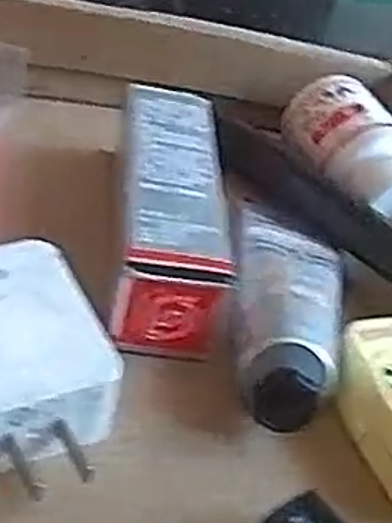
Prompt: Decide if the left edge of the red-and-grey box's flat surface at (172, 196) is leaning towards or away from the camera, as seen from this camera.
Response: Towards the camera.

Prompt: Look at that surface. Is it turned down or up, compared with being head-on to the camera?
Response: Up.

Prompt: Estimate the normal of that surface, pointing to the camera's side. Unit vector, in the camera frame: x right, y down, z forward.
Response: [0.24, -0.75, -0.62]

